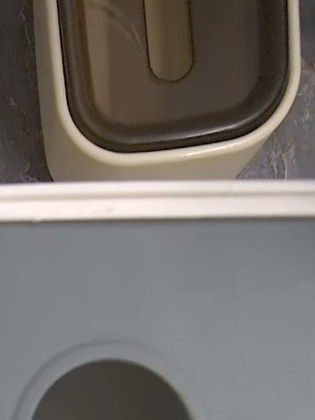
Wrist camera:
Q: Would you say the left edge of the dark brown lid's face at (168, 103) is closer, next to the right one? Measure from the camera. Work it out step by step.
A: Normal (right, down, forward): [0.23, -0.39, -0.89]
Result: yes
